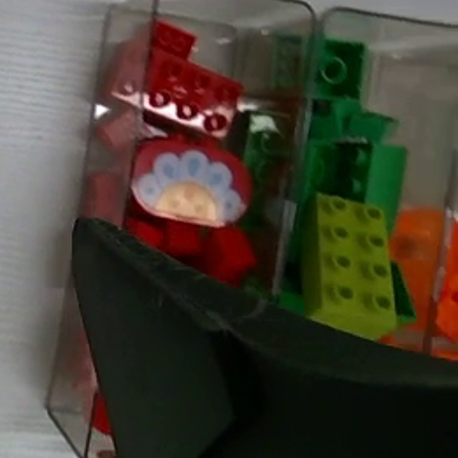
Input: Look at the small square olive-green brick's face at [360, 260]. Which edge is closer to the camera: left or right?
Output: left
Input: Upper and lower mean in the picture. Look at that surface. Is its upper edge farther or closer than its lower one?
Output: farther
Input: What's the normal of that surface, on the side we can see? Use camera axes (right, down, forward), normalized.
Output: x=0.36, y=-0.49, z=-0.80
